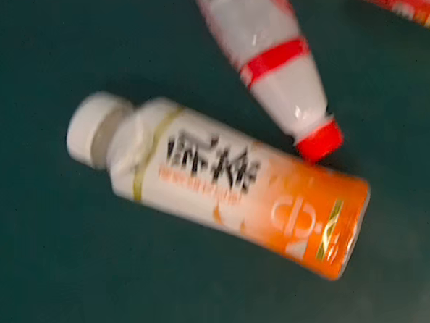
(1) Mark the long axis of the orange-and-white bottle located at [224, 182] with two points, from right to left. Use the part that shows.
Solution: [356, 239] and [72, 116]
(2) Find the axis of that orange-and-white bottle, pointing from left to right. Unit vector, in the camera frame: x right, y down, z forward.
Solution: [0.88, 0.40, -0.24]
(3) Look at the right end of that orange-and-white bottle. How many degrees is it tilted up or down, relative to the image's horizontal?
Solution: 24° down
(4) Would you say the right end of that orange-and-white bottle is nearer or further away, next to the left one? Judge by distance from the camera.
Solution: Nearer
